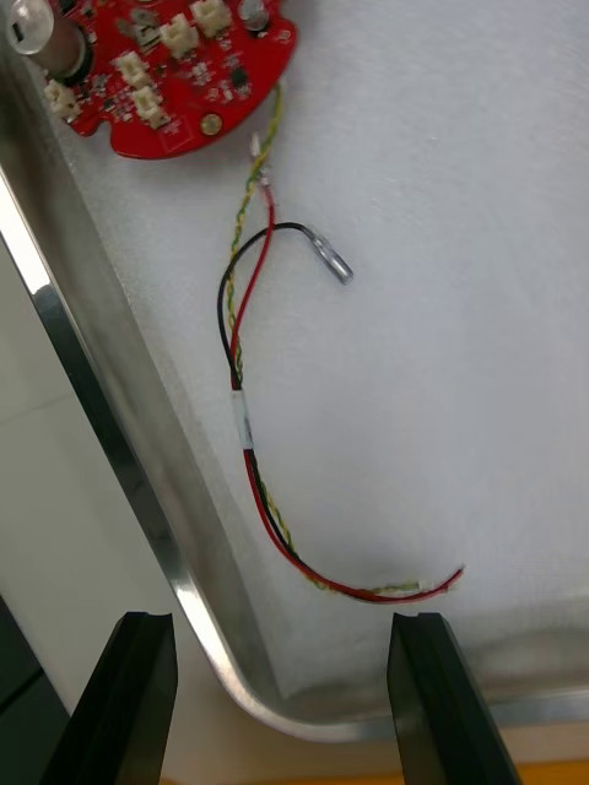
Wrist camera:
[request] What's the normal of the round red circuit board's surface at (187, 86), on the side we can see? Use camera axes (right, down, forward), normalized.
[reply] (-0.23, 0.17, -0.96)
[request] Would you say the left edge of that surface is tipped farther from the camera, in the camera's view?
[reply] yep
